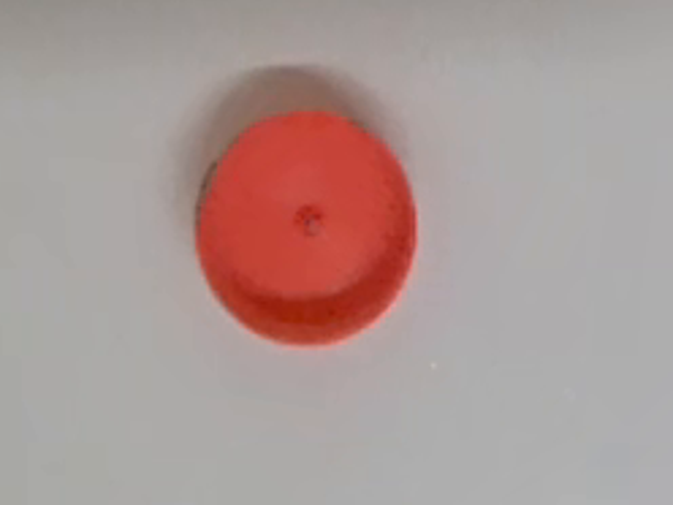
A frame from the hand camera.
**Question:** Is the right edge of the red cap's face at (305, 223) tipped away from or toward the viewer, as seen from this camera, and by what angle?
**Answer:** 6 degrees toward.

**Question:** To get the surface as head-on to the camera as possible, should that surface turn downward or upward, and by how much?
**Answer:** Turn it 7 degrees up.

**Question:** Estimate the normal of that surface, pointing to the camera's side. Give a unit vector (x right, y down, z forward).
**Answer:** (-0.09, 0.13, -0.99)

